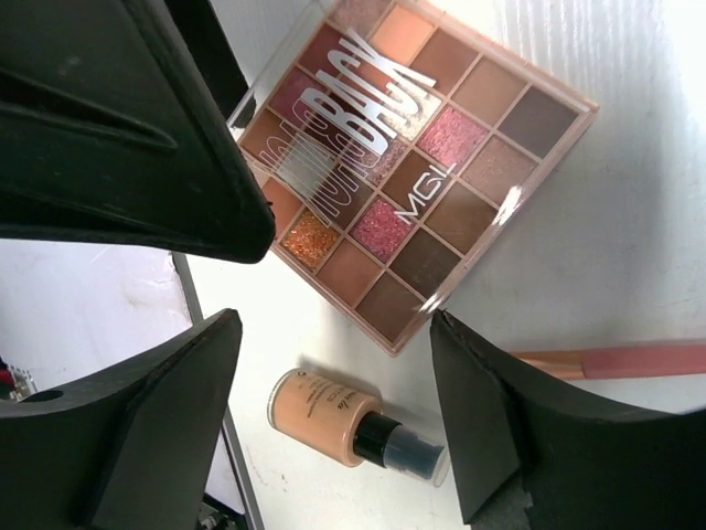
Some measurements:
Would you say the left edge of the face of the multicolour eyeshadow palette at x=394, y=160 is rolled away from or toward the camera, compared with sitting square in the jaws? away
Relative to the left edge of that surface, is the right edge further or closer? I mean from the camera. closer
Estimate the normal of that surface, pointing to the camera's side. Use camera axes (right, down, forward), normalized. [-0.32, -0.03, -0.95]
